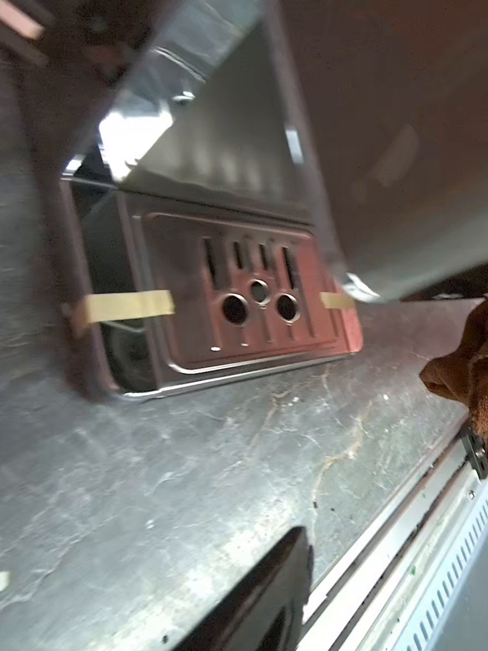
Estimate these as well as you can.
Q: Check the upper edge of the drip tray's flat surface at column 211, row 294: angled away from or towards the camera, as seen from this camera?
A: away
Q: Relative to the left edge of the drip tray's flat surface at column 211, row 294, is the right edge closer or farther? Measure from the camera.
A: farther
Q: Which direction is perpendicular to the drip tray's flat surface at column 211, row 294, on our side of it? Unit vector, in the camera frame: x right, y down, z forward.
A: (0.48, -0.27, -0.84)
